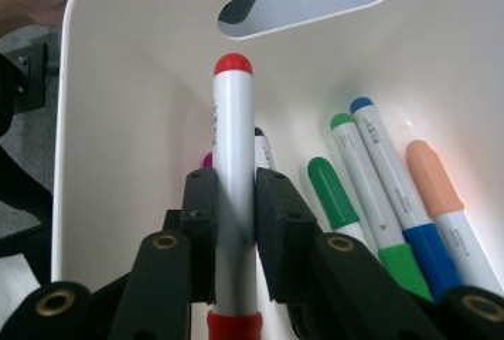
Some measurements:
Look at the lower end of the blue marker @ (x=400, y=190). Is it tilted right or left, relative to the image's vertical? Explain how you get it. Ends: lower (x=453, y=297); upper (x=357, y=99)
Result: right
